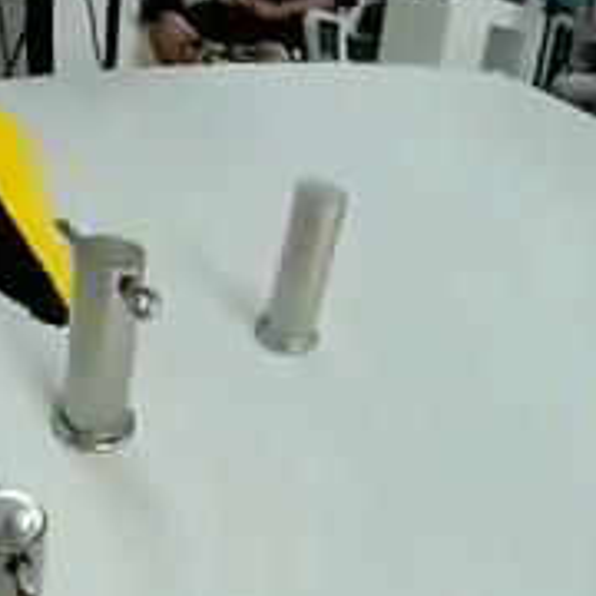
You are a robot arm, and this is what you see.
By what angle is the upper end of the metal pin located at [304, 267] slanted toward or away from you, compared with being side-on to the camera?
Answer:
toward me by 27°
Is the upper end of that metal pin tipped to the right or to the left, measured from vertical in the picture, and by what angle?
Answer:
to the right by 13°
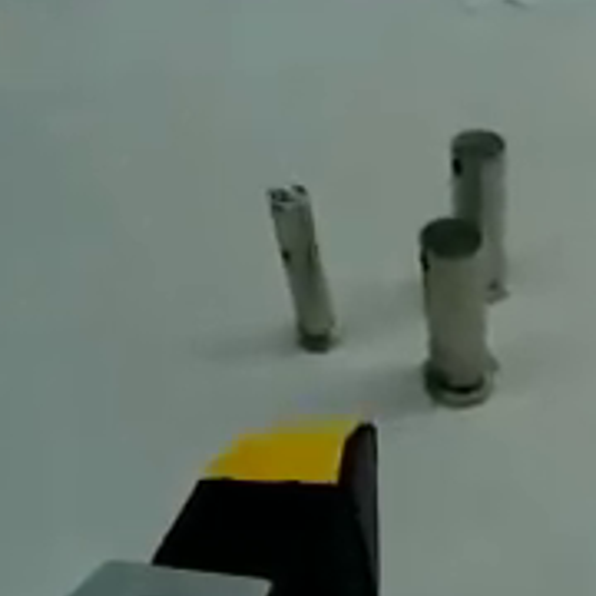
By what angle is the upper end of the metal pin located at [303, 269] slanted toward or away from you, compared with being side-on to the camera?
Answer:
toward me by 42°
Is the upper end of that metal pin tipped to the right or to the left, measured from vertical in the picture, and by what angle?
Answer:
to the left by 13°
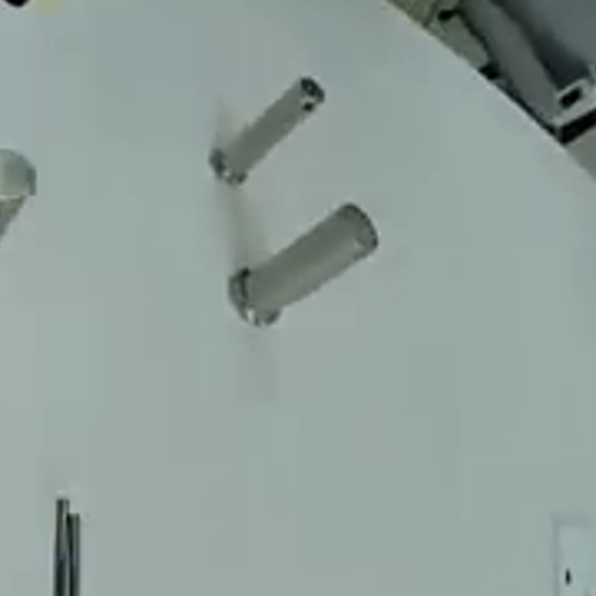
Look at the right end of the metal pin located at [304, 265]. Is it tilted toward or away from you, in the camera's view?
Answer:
toward me
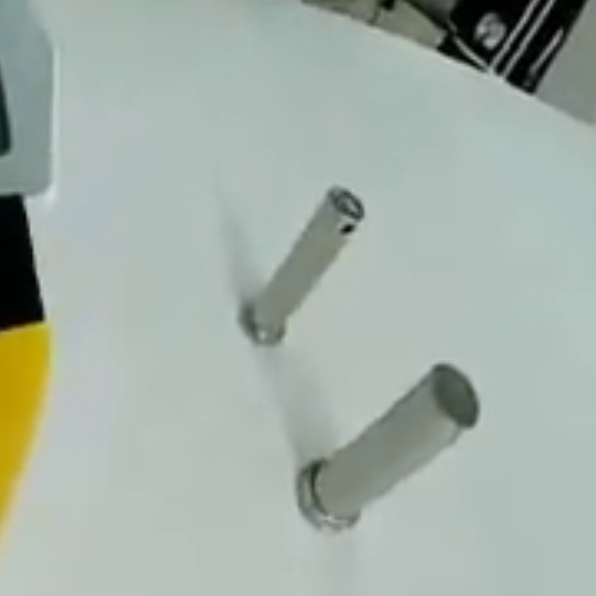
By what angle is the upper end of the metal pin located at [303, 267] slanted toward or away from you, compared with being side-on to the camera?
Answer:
toward me by 36°
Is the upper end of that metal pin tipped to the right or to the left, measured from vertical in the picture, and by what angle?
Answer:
to the right by 35°
